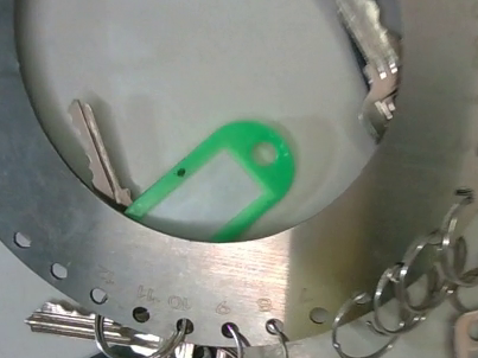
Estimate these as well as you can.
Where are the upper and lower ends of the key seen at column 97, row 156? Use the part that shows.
column 74, row 100 and column 119, row 208
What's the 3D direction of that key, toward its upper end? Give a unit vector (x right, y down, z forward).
x=-0.31, y=-0.95, z=-0.04
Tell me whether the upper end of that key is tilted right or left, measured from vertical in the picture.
left
